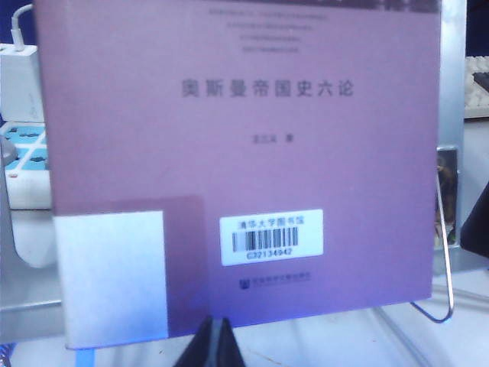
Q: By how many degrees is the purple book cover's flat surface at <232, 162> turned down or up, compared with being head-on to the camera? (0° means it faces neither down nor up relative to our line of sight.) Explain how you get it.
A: Normal (right, down, forward): x=0.23, y=0.12, z=-0.97
Result: 4° down
